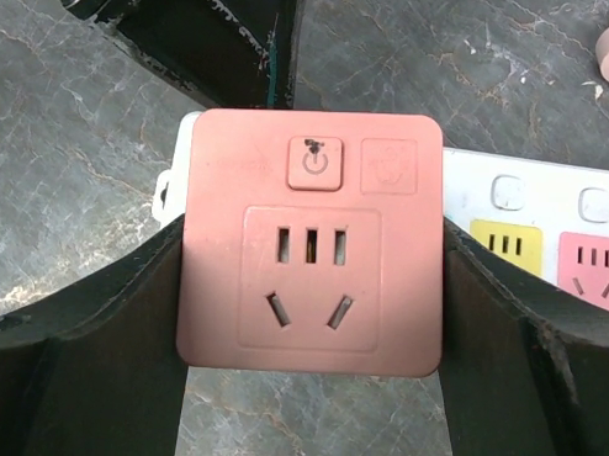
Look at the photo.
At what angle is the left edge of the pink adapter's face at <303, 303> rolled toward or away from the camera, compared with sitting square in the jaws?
away from the camera by 1°
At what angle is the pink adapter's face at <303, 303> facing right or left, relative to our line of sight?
left by 3°
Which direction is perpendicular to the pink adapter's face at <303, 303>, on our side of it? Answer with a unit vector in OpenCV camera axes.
x=-0.05, y=-0.10, z=-0.99
